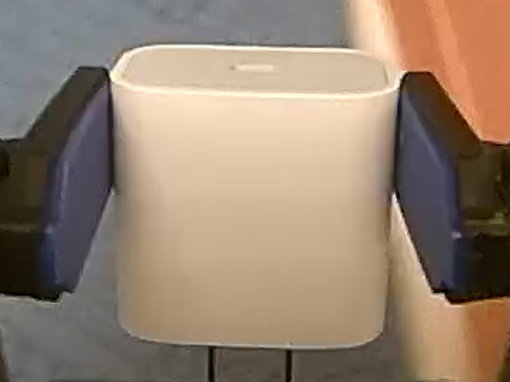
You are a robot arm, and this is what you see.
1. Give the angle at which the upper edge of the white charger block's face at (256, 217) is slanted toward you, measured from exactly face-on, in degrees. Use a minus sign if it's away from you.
15
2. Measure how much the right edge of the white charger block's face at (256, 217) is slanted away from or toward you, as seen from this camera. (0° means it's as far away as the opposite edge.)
Toward me by 3 degrees
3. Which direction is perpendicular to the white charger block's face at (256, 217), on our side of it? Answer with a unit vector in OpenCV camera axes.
x=-0.05, y=0.24, z=-0.97
